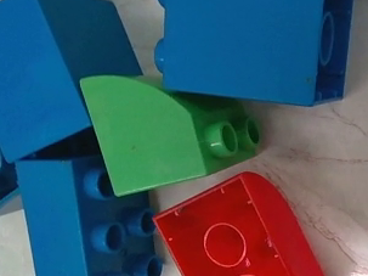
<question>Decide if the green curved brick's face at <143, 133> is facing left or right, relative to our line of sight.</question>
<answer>left</answer>
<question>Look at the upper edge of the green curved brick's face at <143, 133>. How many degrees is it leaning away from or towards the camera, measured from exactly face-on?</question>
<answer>7° towards</answer>
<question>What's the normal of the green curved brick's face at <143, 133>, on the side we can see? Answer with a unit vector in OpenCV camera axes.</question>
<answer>(-0.51, 0.10, -0.86)</answer>
